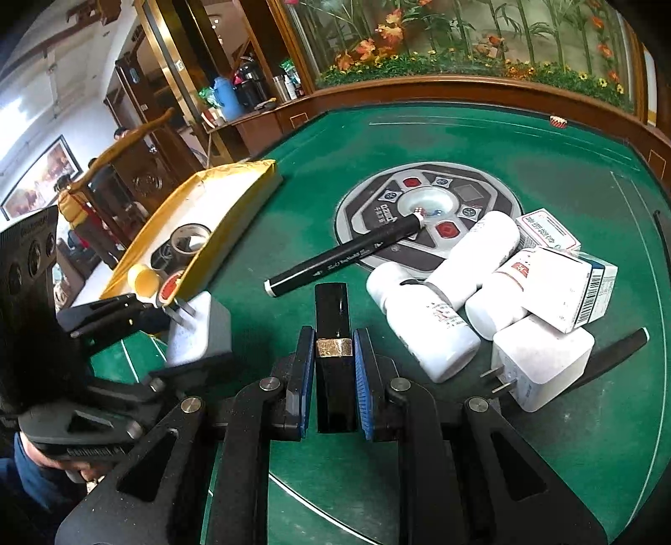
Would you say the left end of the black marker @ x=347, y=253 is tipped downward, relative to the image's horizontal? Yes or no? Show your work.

Ends: left x=266, y=292; right x=429, y=215
Result: yes

